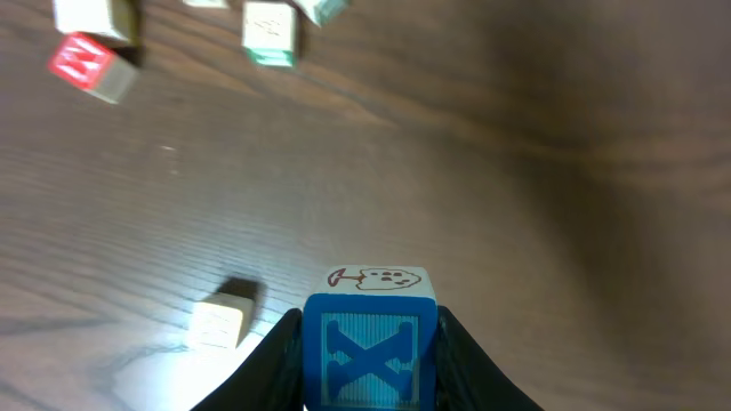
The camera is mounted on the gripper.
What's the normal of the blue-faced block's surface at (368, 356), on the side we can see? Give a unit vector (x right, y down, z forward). x=-0.01, y=-0.01, z=-1.00
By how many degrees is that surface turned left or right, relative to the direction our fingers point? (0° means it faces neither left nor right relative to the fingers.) Left by 1 degree
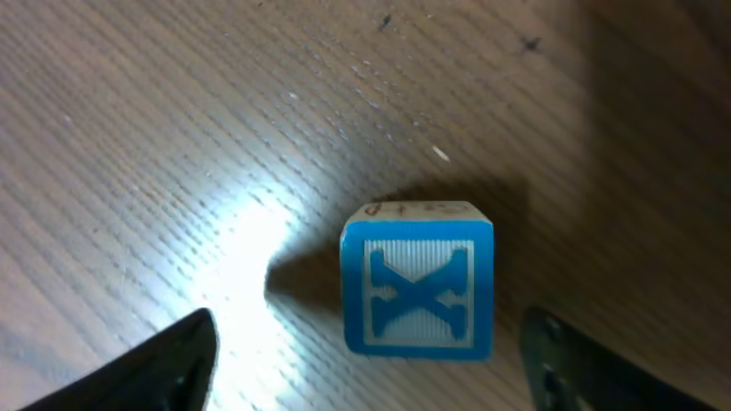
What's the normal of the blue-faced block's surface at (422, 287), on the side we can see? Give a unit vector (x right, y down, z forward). x=-0.12, y=0.11, z=-0.99
